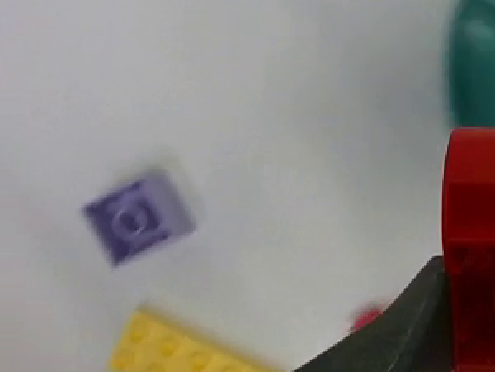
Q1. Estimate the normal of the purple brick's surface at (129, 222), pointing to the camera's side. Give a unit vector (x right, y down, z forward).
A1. [-0.32, 0.07, -0.95]

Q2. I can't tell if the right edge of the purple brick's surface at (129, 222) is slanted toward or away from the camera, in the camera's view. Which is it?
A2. Toward

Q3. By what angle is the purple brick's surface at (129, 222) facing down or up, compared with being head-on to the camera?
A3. Down by 8 deg

